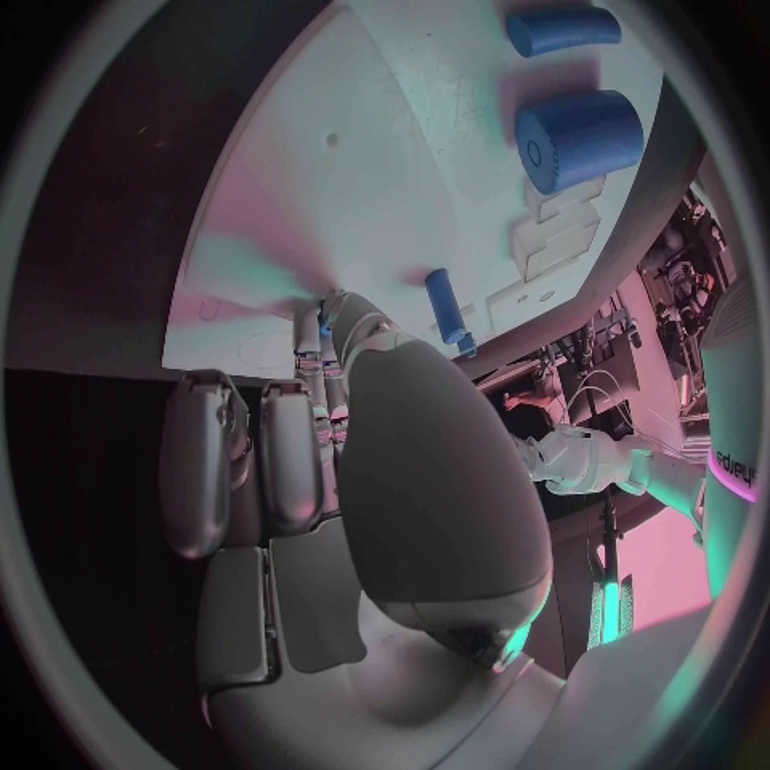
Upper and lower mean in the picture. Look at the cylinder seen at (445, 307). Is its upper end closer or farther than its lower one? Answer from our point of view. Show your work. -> Ends: upper (434, 271); lower (456, 342)
Axis, lower to upper (right, down, forward): x=-0.22, y=-0.94, z=0.26
Result: farther
